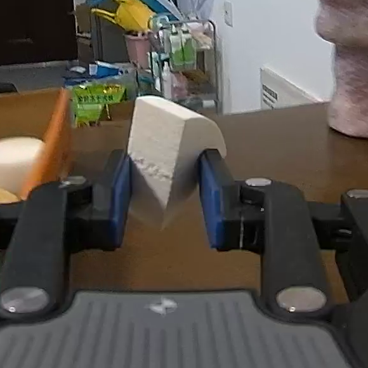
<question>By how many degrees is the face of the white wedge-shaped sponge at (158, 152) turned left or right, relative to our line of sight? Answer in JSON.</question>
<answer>{"direction": "left", "degrees": 38}</answer>
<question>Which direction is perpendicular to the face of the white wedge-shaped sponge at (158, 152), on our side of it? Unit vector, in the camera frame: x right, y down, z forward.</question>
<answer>(-0.57, 0.03, -0.82)</answer>
